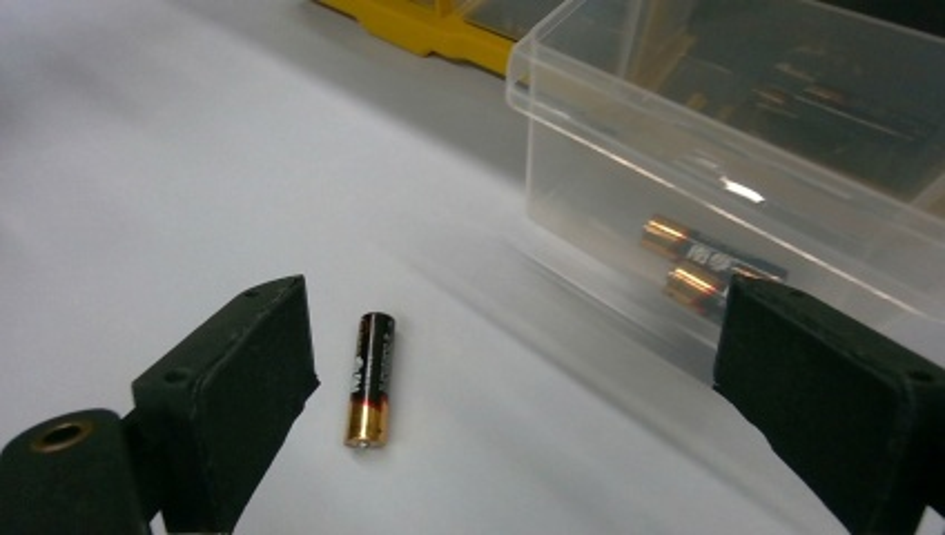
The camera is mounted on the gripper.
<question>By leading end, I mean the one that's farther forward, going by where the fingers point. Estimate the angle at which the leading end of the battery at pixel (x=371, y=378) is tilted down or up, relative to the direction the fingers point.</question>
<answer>up by 42 degrees</answer>
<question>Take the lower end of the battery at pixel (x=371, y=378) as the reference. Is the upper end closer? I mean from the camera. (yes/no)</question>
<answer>no</answer>
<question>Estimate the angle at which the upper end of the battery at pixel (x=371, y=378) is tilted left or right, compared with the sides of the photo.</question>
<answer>right by 6 degrees</answer>
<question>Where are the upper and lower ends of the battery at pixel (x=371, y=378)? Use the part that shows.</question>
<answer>(x=378, y=312) and (x=363, y=447)</answer>
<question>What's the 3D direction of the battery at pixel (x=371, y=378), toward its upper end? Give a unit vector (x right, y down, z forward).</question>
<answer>x=0.00, y=-0.86, z=0.52</answer>
